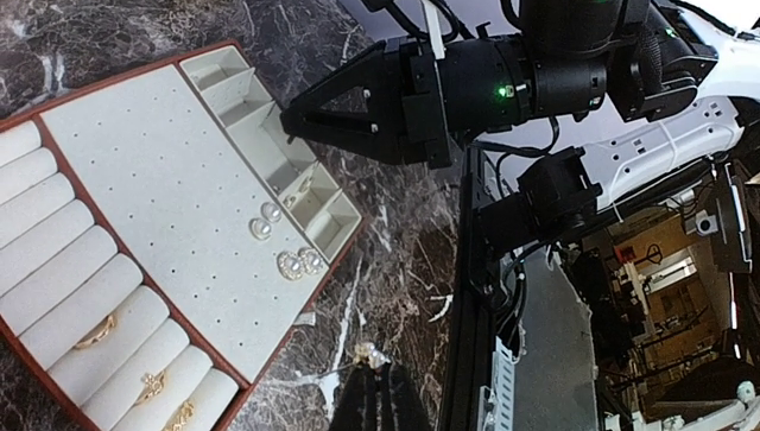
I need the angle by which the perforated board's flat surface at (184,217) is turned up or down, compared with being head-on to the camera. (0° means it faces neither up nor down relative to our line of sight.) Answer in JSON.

{"direction": "up", "degrees": 24}

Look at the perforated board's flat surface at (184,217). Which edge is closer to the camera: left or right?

left

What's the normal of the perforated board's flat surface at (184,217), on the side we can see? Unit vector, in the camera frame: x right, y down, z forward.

[0.75, -0.39, -0.53]

